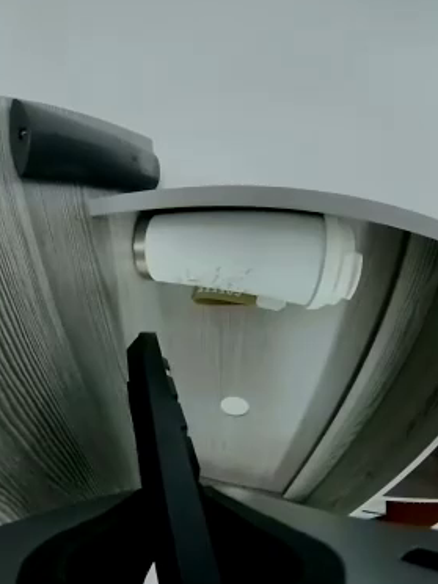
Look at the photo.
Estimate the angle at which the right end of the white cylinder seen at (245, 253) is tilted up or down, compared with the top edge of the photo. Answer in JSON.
{"direction": "down", "degrees": 6}

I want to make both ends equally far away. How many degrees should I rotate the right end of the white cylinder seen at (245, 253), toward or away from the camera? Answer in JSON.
{"turn": "away", "degrees": 8}

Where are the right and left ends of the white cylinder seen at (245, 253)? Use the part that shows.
(360, 271) and (135, 248)

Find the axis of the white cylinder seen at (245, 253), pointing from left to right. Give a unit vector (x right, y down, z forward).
[0.97, 0.12, -0.20]

